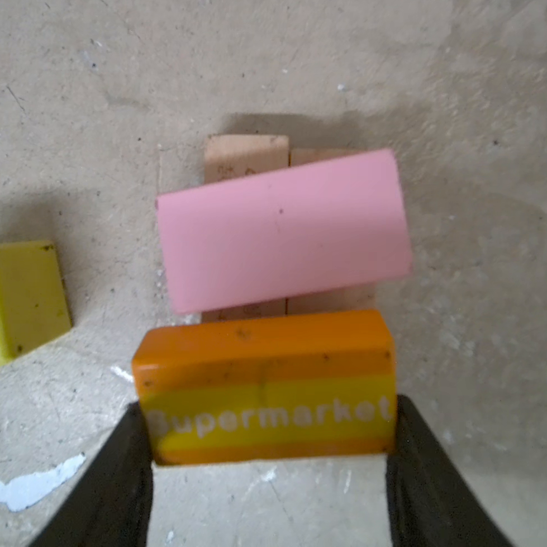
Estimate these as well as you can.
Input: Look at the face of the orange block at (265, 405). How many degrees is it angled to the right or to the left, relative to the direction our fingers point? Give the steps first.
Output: Normal (right, down, forward): [-0.02, 0.30, -0.96]
Fingers: [-0.04, -0.58, 0.81]
Result: 4° to the left
